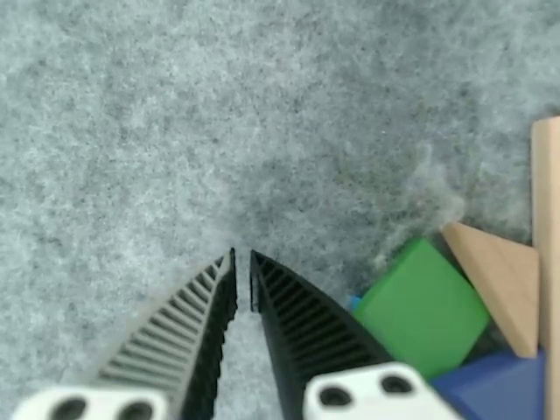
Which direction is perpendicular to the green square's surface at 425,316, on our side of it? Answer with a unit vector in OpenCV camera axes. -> (0.17, -0.14, -0.97)
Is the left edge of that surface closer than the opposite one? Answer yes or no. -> yes
